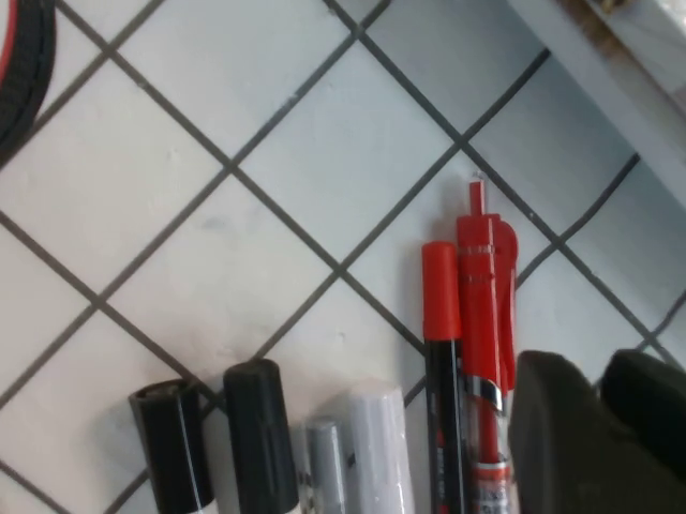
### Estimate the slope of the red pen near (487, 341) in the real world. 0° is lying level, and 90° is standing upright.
2 degrees.

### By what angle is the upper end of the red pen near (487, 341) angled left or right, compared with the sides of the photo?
Left by 1 degree.

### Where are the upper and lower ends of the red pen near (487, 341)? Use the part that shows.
(483, 181) and (491, 513)

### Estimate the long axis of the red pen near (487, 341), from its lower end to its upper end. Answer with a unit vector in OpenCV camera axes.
x=-0.03, y=-1.00, z=-0.05

